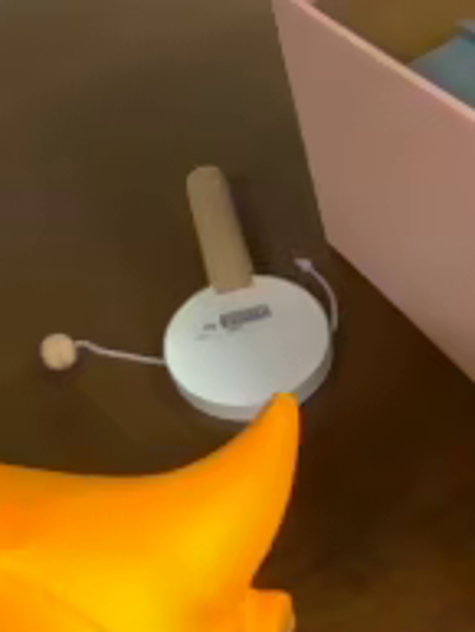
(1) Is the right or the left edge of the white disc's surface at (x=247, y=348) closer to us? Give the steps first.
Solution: Normal (right, down, forward): (-0.23, -0.67, -0.71)
Result: The right edge
